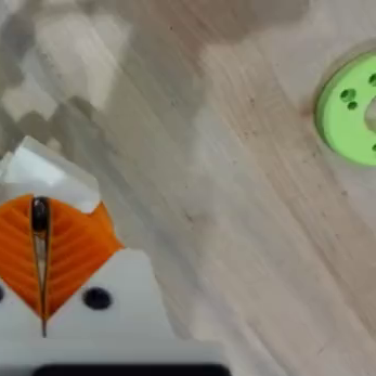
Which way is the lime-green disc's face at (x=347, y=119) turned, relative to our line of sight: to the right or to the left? Right
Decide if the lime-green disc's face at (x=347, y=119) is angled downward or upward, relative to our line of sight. Down
